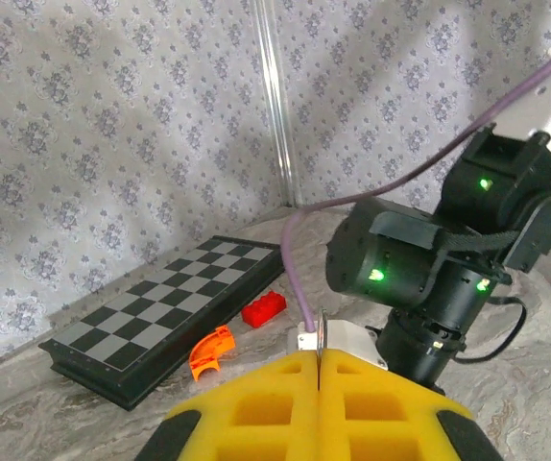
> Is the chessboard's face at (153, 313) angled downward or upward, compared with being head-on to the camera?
upward
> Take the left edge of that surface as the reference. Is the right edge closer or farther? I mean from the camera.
closer
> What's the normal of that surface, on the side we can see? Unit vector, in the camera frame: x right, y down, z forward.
x=-0.16, y=-0.90, z=-0.39
